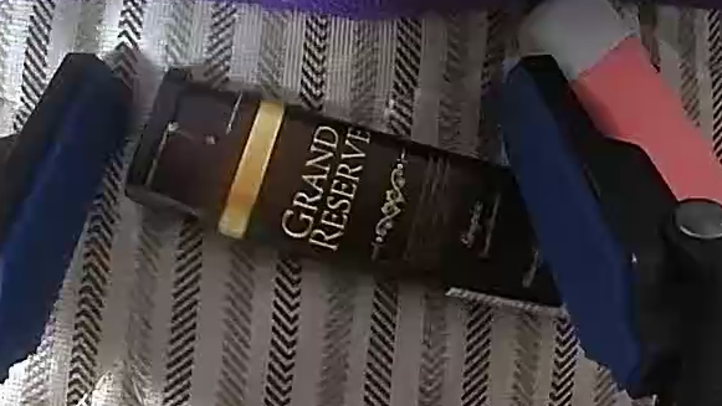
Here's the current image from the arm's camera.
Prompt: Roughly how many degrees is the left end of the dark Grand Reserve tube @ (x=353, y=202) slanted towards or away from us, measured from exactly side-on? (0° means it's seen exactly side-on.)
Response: 7 deg towards us

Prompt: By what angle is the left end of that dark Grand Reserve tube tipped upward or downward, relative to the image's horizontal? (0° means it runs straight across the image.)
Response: 17 deg upward

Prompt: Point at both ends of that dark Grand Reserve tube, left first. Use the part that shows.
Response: (x=138, y=126) and (x=573, y=261)

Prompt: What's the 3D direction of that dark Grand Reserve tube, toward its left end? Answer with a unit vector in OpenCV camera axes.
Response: x=-0.94, y=-0.31, z=-0.12

